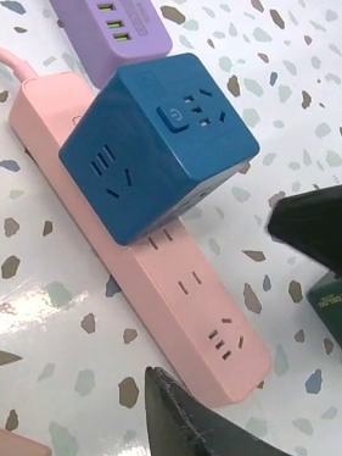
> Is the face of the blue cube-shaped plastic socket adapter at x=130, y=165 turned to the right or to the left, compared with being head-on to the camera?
left
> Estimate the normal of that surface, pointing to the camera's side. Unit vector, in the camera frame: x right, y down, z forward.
[-0.54, 0.36, -0.76]
